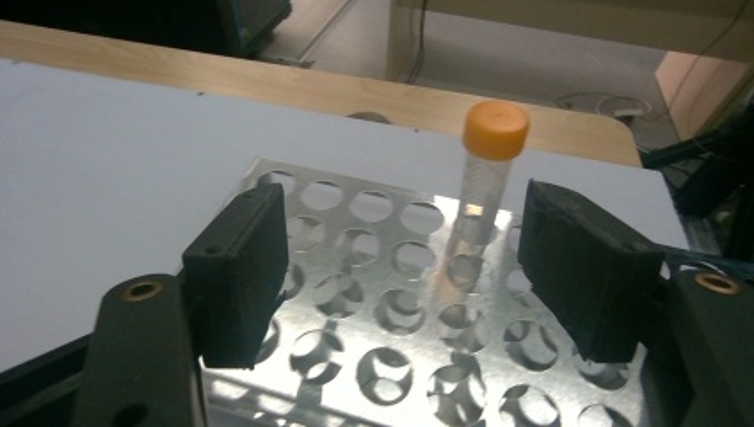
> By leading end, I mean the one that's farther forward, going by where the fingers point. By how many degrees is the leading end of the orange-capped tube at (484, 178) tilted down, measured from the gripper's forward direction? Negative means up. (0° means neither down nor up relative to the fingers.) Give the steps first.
Ends: lower (467, 252); upper (501, 101)
Axis, upper to lower (right, down, forward): [0.03, 0.68, 0.73]
Fingers: [-0.01, -0.31, 0.95]
Result: 61
